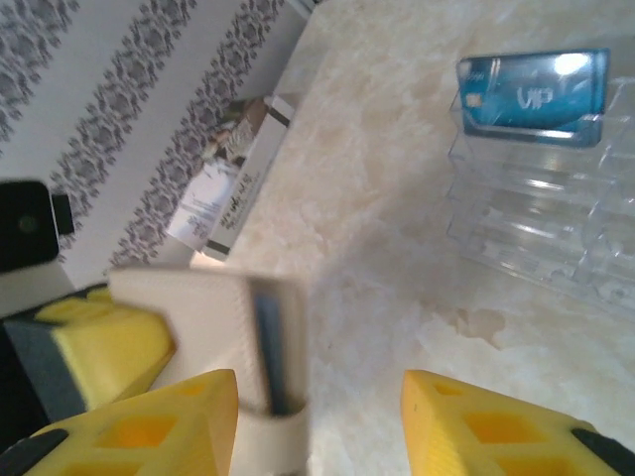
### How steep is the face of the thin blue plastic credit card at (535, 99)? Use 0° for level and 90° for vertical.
54°

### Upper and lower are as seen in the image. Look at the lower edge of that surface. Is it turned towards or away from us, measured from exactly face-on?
away

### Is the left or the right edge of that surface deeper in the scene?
left

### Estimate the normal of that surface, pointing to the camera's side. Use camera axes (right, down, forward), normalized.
(-0.77, 0.51, -0.38)

